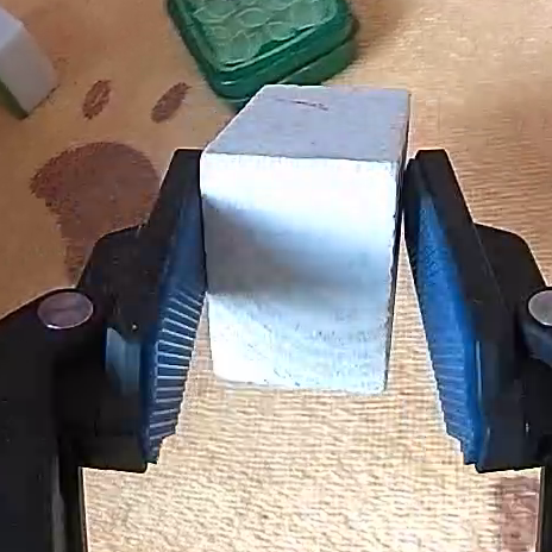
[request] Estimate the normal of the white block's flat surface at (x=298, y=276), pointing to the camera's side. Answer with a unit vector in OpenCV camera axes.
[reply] x=-0.17, y=0.53, z=-0.83
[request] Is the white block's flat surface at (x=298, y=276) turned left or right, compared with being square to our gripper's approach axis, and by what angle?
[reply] Left by 7 degrees.
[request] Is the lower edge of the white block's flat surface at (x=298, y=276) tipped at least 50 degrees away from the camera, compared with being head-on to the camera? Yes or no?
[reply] No.
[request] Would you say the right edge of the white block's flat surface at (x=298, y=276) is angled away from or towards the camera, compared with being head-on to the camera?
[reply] Towards.
